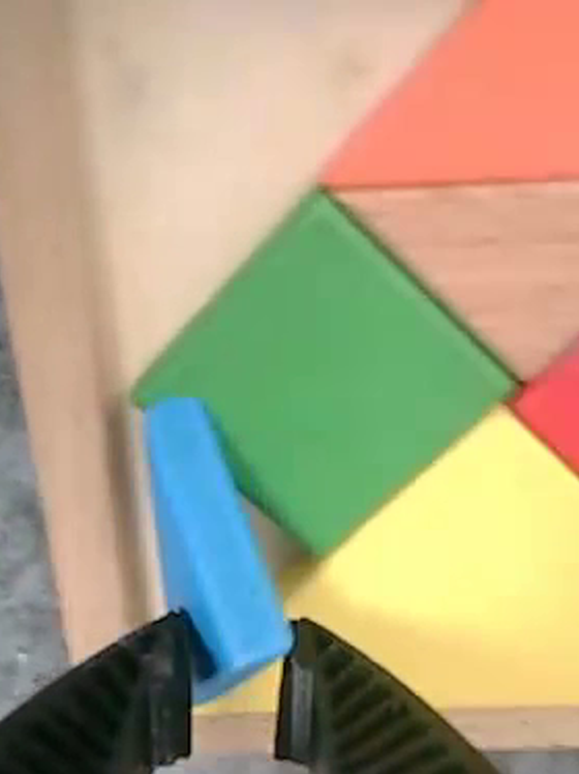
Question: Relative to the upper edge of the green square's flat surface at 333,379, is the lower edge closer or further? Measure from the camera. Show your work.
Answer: Normal (right, down, forward): [-0.03, 0.35, -0.94]
Result: Further.

